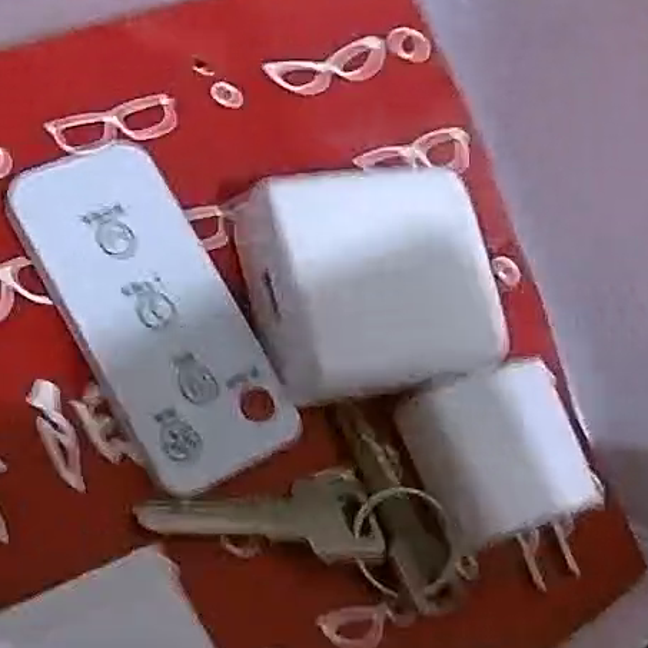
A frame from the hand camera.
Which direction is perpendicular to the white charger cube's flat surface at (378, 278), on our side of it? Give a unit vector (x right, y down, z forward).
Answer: [0.45, -0.25, -0.86]
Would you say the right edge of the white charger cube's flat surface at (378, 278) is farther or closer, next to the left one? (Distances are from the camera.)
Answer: Farther
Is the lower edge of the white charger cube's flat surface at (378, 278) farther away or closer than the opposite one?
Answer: Closer
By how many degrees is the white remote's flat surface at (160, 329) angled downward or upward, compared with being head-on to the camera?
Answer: 22° up
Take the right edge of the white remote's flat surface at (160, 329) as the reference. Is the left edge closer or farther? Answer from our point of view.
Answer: Closer
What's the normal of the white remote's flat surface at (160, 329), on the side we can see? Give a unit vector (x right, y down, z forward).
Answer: [0.52, -0.35, -0.78]
